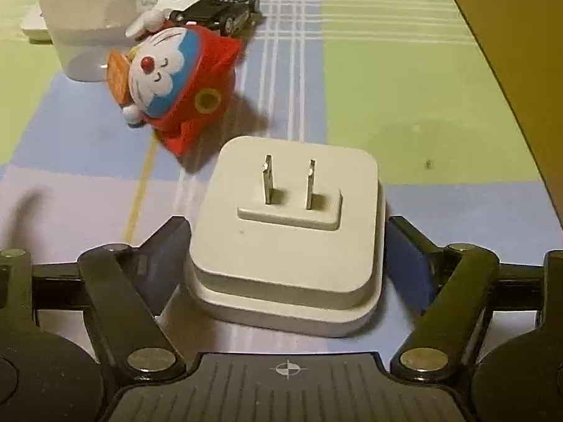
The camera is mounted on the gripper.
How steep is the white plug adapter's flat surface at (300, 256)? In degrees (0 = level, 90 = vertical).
2 degrees
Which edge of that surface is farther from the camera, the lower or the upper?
the upper edge
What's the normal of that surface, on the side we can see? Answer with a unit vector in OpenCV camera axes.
x=0.00, y=-0.56, z=-0.83
